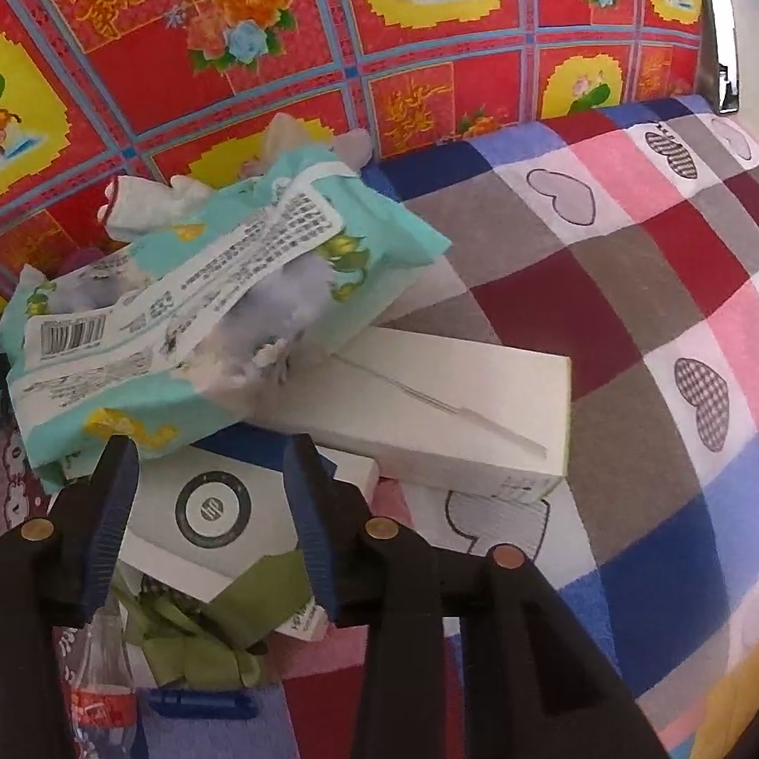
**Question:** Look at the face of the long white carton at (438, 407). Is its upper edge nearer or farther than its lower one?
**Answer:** Farther.

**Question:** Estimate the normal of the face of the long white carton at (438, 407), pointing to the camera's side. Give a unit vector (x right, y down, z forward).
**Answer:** (-0.05, -0.41, -0.91)

